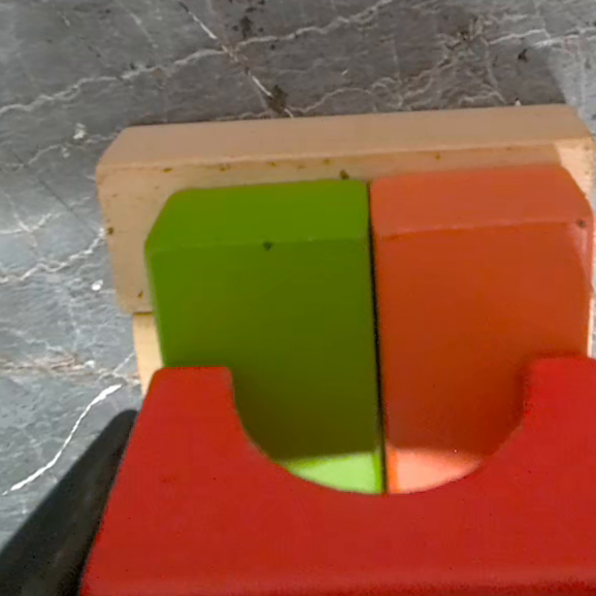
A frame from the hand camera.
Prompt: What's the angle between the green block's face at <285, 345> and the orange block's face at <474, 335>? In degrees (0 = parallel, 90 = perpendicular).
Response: 2 degrees

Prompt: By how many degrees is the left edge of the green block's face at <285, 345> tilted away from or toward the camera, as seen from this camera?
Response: away by 6 degrees

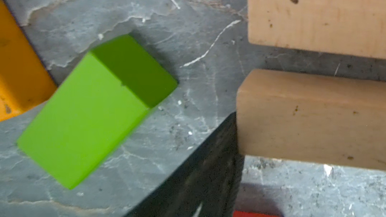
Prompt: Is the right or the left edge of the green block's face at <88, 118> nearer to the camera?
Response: right

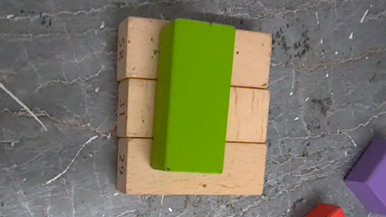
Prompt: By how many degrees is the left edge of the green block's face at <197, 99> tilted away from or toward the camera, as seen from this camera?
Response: toward by 29 degrees

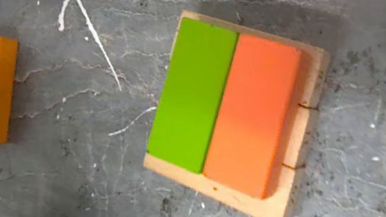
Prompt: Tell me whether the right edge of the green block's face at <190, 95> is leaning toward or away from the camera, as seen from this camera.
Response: toward

